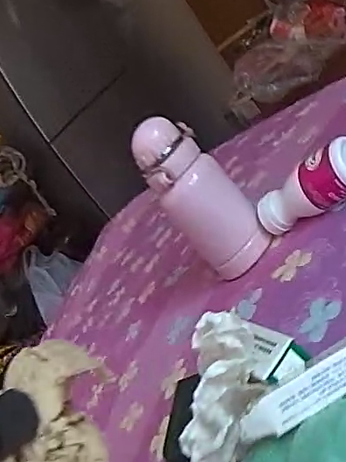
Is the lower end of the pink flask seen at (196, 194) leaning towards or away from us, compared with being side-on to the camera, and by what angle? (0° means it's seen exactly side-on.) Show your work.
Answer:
Ends: lower (253, 264); upper (143, 122)
Axis, upper to lower (right, down, forward): (0.67, 0.72, 0.14)
Result: Away by 7 deg
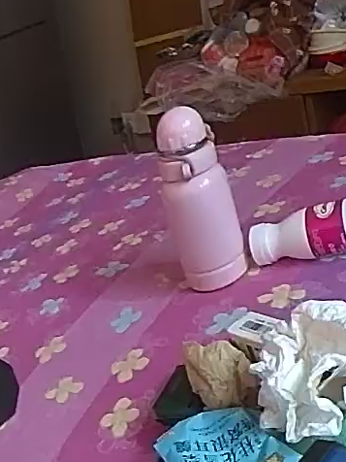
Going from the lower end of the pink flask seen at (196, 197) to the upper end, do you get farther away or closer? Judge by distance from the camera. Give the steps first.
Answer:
Ends: upper (177, 106); lower (222, 287)
Axis, lower to upper (right, down, forward): (-0.30, -0.92, -0.26)
Result: Closer
